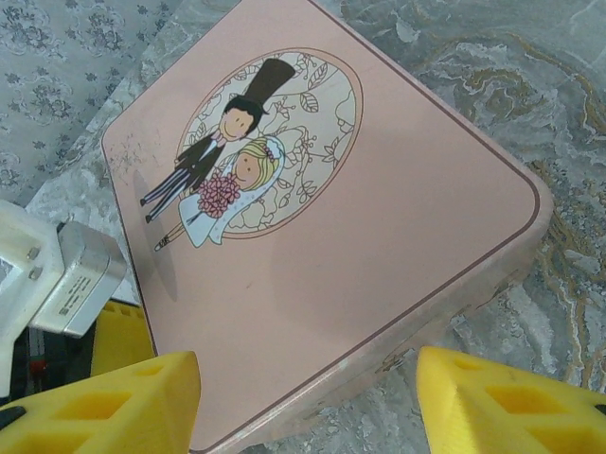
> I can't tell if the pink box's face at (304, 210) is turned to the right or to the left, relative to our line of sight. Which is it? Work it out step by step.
Normal (right, down, forward): (-0.45, -0.33, -0.83)
Result: to the left
